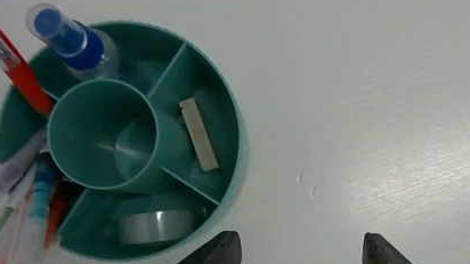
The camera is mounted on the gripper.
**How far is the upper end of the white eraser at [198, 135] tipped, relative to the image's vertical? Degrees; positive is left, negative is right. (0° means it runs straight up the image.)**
19

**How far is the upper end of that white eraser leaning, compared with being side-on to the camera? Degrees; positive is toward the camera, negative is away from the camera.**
-14

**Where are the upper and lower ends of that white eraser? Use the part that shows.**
[186, 99] and [211, 170]

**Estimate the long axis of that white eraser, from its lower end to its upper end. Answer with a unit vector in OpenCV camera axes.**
x=-0.31, y=-0.92, z=0.22

